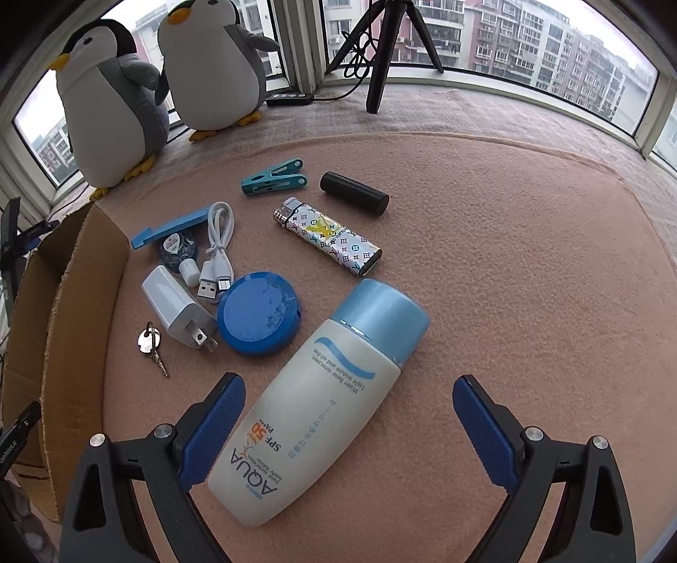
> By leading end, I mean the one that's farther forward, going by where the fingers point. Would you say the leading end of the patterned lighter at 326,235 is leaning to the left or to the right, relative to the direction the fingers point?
Left
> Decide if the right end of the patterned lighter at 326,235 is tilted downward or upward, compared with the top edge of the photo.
Down
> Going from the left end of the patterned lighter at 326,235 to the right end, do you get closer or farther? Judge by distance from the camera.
Closer
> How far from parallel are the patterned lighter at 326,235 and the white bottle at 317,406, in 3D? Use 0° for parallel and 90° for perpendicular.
87 degrees
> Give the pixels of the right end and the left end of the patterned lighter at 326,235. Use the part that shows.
373,266 and 278,205
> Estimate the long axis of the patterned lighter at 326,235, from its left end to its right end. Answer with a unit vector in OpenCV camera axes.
x=0.75, y=0.55, z=-0.37
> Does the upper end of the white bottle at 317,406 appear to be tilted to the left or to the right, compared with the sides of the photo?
Right
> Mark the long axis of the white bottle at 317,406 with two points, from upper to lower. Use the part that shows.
402,293 and 227,512
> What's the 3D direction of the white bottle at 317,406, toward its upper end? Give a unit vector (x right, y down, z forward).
x=0.61, y=-0.74, z=0.29
